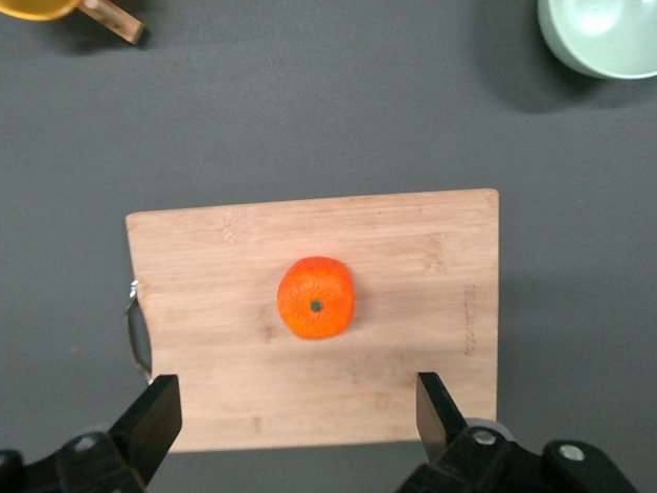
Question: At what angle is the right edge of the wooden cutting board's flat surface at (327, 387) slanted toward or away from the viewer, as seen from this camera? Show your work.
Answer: Normal (right, down, forward): x=0.00, y=0.19, z=-0.98
Result: 0°.

